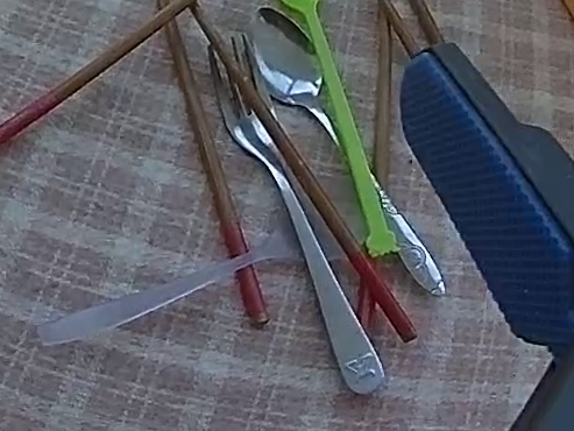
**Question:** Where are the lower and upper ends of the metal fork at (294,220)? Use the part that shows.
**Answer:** (377,389) and (210,47)

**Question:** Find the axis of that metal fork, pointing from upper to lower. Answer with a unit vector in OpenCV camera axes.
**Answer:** [0.43, 0.88, -0.21]

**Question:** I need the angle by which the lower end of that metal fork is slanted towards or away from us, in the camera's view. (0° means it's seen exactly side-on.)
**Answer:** 12° towards us

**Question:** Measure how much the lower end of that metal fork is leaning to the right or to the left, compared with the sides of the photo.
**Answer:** 26° to the right

